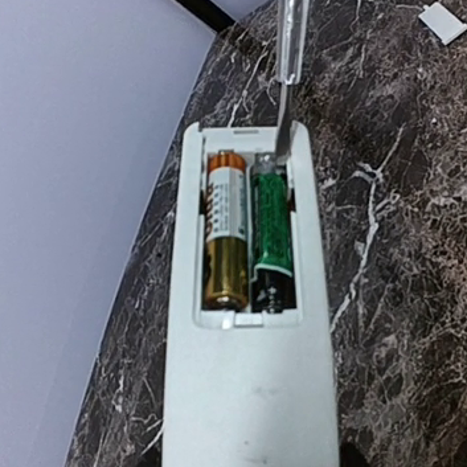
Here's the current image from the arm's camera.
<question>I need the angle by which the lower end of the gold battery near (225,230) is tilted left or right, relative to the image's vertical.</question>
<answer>0°</answer>
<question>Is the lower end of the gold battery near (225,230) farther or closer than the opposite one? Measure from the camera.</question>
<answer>Closer</answer>
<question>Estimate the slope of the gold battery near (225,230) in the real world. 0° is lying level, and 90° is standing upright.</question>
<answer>4°</answer>
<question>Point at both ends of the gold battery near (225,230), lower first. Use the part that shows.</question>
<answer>(225,310) and (226,151)</answer>
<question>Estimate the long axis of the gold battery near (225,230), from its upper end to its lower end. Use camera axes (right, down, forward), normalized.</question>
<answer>x=0.01, y=0.85, z=-0.53</answer>
